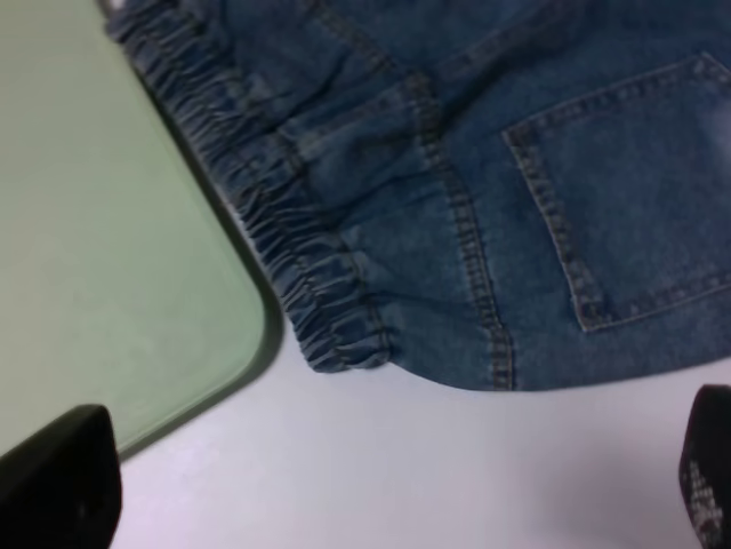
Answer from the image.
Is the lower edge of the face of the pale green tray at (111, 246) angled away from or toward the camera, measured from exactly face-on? Toward the camera
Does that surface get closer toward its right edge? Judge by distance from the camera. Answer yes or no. Yes
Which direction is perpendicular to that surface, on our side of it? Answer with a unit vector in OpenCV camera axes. [-0.13, -0.25, -0.96]
